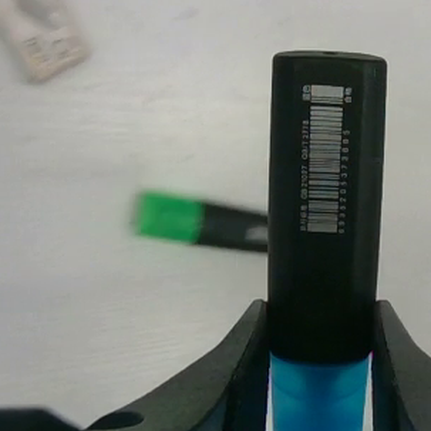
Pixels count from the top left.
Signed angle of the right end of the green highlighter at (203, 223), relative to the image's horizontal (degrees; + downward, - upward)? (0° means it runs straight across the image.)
12
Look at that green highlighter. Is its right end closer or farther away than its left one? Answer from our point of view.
Farther away
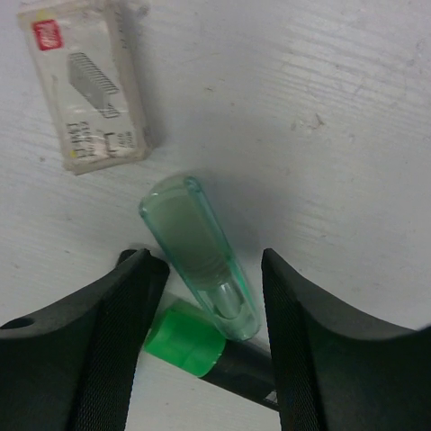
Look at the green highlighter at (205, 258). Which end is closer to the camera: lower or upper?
Upper
